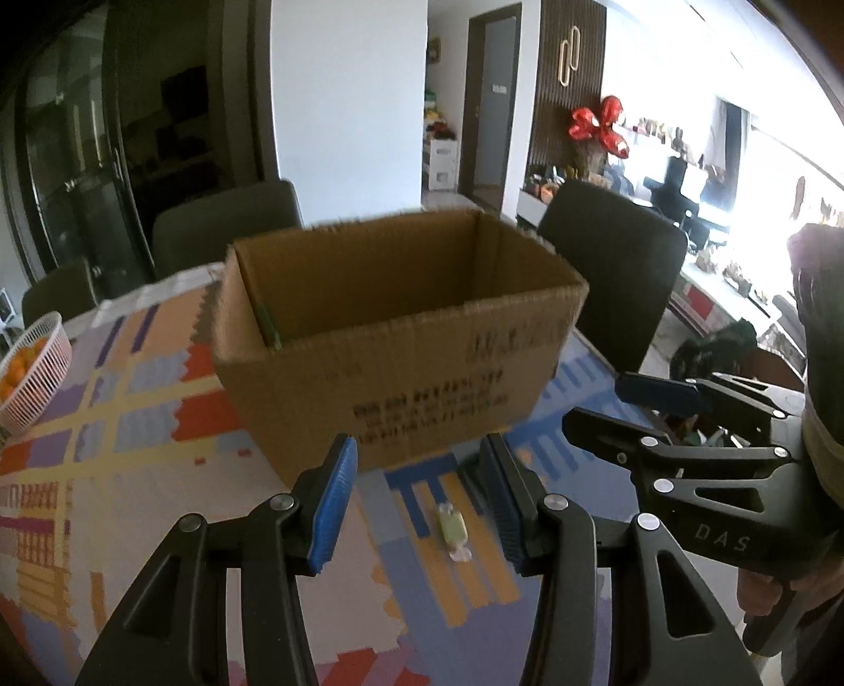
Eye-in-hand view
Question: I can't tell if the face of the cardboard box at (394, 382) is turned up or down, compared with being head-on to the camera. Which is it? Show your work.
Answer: Normal (right, down, forward): x=0.36, y=0.65, z=-0.67
Result: Down

